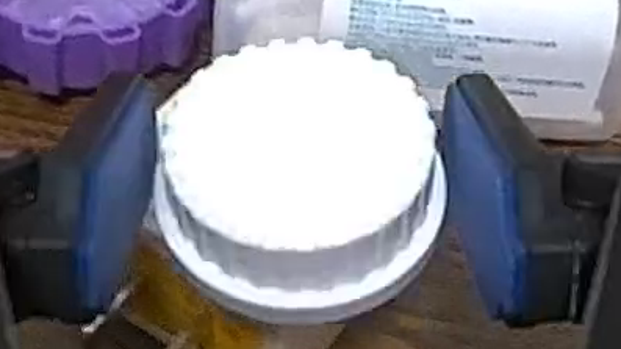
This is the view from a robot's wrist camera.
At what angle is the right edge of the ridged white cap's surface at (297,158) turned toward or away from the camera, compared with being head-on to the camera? toward by 1 deg
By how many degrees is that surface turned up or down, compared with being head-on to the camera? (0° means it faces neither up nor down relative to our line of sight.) up by 38 deg
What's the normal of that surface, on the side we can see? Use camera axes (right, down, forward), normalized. x=0.00, y=-0.60, z=-0.80
